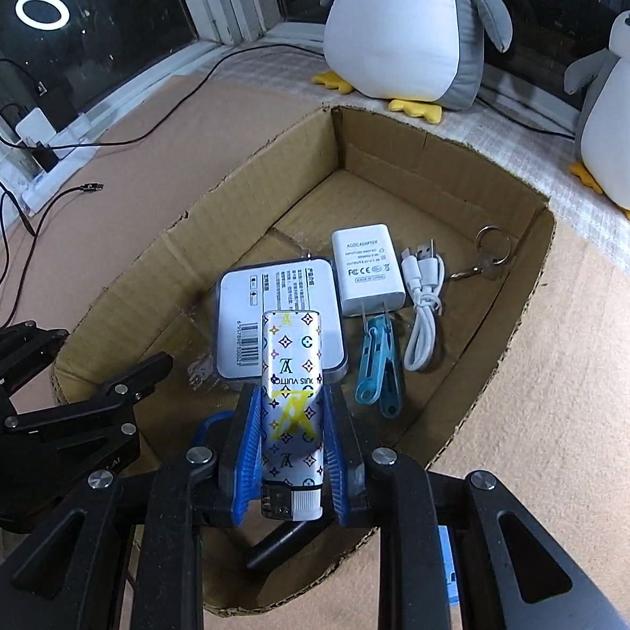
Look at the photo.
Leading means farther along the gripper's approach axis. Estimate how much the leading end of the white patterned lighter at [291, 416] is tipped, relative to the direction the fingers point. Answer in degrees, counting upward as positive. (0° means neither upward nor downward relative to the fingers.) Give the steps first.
Ends: upper [293, 310]; lower [290, 520]
Axis, lower to upper (right, down, forward): [0.00, -0.97, 0.23]
Fingers: [-0.07, -0.27, 0.96]
Result: 61
